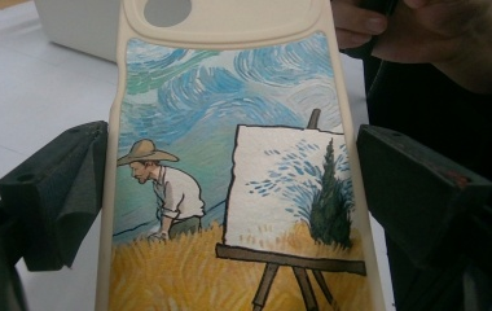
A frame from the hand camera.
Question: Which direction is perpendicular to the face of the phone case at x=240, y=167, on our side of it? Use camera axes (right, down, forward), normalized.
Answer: [0.08, -0.30, -0.95]

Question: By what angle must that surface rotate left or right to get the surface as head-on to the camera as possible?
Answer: turn it left by 4 deg

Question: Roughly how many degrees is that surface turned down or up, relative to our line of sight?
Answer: up by 15 deg

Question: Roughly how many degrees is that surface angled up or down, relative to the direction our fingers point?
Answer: up by 35 deg

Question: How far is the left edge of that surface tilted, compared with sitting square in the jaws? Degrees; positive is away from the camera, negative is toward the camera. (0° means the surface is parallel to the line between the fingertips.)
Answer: 1

